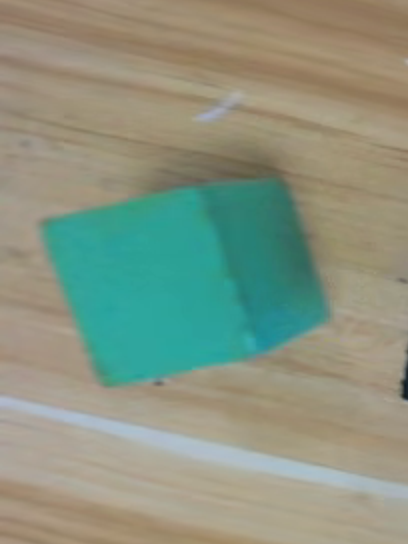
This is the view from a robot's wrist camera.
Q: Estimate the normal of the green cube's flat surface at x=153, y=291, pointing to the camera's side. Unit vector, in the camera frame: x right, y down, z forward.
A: (-0.51, 0.16, -0.85)
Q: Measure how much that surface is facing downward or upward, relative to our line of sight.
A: 12 deg down.
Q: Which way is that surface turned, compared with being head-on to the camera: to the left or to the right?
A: Left.
